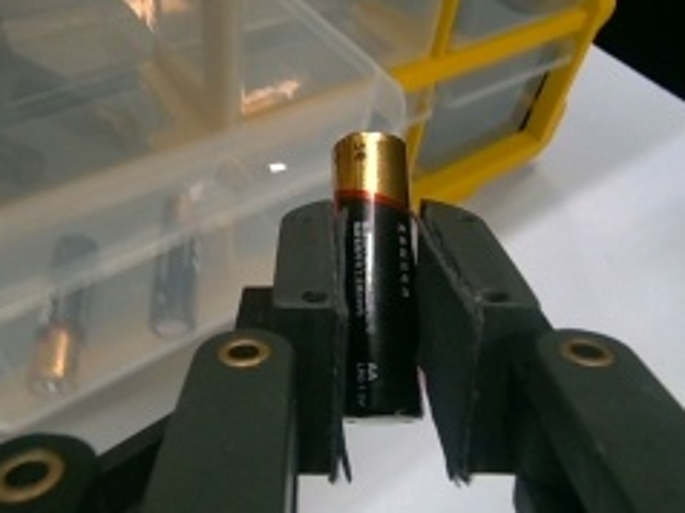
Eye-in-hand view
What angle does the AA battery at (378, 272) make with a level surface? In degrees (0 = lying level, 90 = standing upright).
13 degrees
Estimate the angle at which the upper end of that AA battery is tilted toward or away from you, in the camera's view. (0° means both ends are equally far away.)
25 degrees away from me
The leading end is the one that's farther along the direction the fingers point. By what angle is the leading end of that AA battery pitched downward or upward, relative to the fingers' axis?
44 degrees upward
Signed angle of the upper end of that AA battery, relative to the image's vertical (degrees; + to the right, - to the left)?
-4
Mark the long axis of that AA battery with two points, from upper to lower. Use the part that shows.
(368, 132) and (389, 417)
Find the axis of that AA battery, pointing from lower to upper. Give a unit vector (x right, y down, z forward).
[-0.04, -0.90, 0.43]
